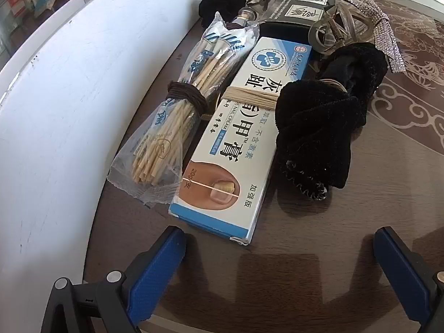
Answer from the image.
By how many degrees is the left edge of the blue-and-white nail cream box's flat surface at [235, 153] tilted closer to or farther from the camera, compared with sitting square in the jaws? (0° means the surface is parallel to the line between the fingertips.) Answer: 2° closer
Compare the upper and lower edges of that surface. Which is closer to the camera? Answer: lower
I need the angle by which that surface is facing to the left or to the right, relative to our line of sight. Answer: 8° left
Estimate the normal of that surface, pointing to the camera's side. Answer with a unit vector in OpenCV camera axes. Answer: [-0.18, -0.42, -0.89]
